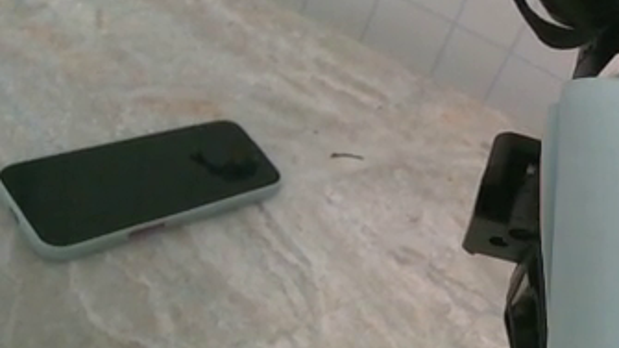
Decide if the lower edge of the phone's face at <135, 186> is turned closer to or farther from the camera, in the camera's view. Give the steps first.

Normal (right, down, forward): [0.23, -0.69, -0.69]
Result: closer to the camera

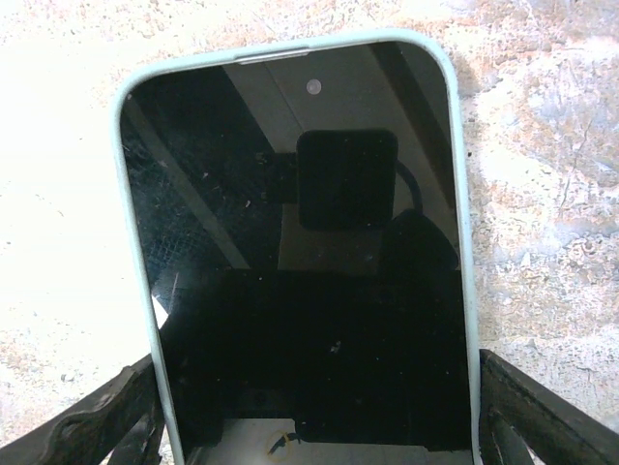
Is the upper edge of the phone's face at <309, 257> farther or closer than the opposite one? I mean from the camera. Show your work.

Normal (right, down, forward): [-0.05, 0.13, -0.99]
Result: closer

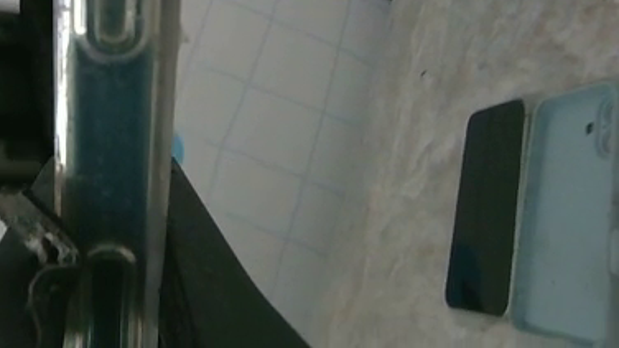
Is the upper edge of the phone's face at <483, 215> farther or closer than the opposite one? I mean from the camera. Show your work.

Normal (right, down, forward): [-0.89, -0.31, -0.32]
Result: farther

